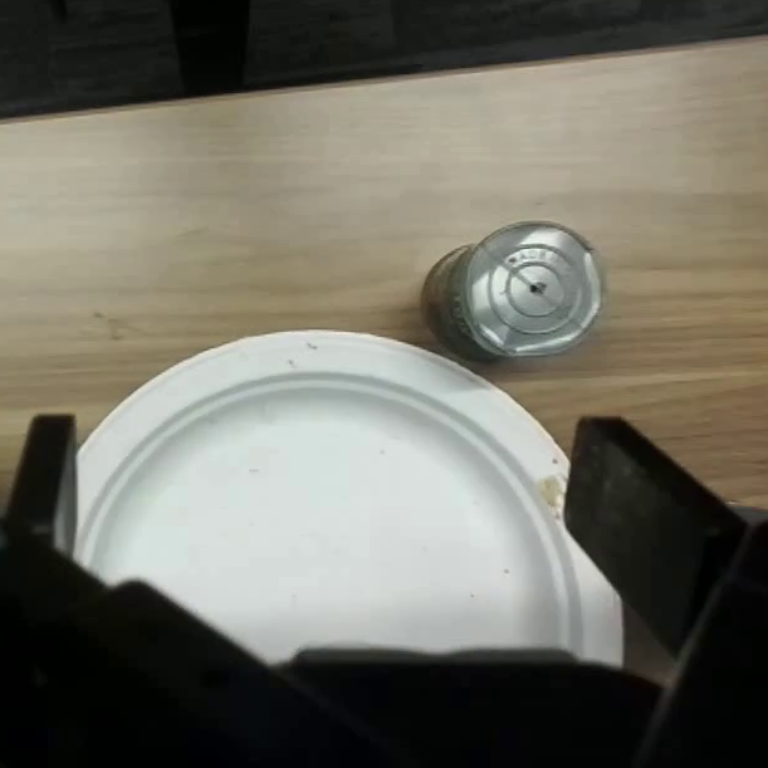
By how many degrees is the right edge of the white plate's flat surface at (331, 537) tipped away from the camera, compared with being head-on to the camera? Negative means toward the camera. 5
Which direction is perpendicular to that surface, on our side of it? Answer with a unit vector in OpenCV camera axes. (0.15, 0.06, -0.99)
